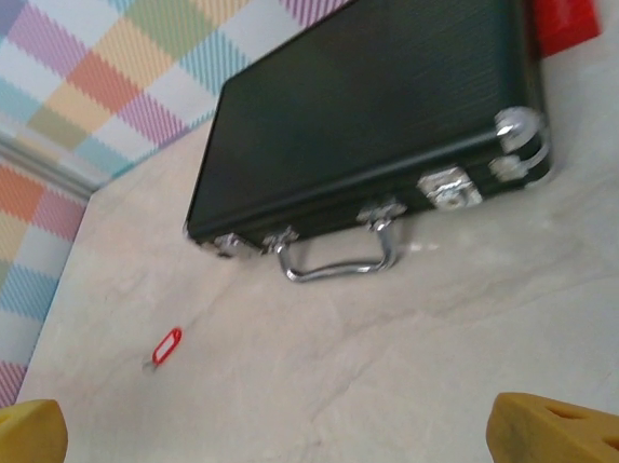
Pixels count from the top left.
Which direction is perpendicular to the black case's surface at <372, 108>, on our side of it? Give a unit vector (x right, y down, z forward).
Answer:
[-0.60, -0.42, -0.68]
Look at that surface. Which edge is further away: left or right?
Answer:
The left edge.
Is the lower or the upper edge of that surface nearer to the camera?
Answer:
The lower edge.
